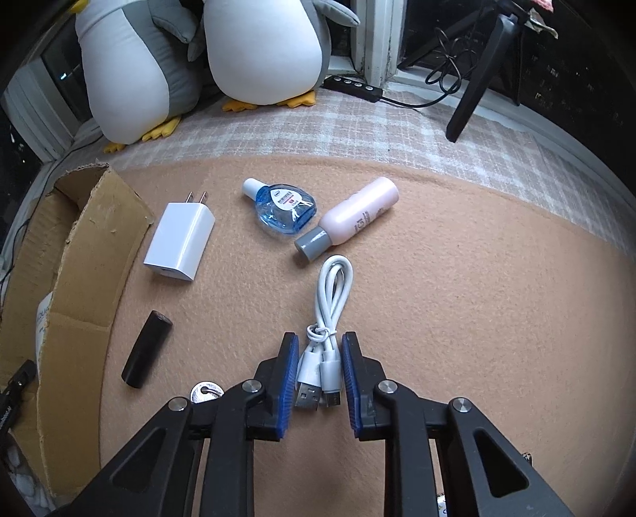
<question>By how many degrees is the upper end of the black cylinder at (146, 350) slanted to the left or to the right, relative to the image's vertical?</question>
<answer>Right by 23°.</answer>
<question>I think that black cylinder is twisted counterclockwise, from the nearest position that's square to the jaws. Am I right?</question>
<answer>Nope.</answer>
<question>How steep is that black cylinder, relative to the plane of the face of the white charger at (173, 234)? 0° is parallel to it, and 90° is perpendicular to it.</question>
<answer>1°.</answer>
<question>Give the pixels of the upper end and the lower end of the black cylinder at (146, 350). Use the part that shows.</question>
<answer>(163, 314) and (131, 387)</answer>
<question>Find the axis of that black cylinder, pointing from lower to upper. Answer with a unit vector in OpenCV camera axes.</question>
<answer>(0.45, -0.83, 0.32)</answer>
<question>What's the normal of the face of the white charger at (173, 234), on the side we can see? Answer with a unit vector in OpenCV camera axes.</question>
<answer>(-0.02, -0.39, -0.92)</answer>
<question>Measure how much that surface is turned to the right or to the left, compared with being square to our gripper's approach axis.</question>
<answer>Left by 1°.</answer>
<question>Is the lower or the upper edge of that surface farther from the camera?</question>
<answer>Upper.</answer>
